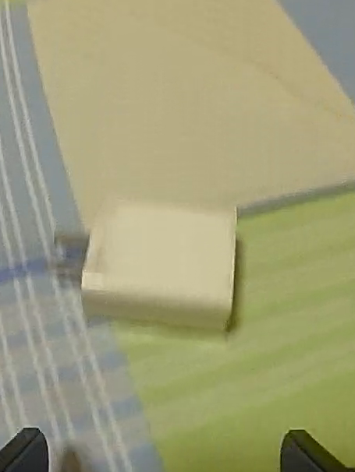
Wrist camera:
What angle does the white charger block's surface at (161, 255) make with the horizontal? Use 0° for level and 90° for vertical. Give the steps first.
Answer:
Normal (right, down, forward): (0.07, -0.54, -0.84)
Up: (0.08, -0.54, -0.84)
Result: 1°
